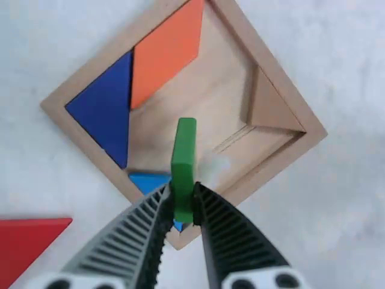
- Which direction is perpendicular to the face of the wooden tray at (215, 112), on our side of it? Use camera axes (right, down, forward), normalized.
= (0.06, 0.16, -0.98)
